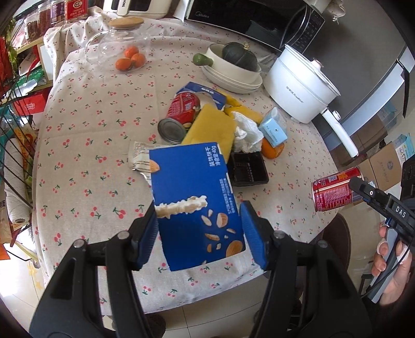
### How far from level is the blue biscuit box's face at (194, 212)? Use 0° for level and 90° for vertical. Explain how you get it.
Normal (right, down, forward): (0.20, -0.31, -0.93)
Up: (0.33, -0.42, -0.85)
Result: 10 degrees.

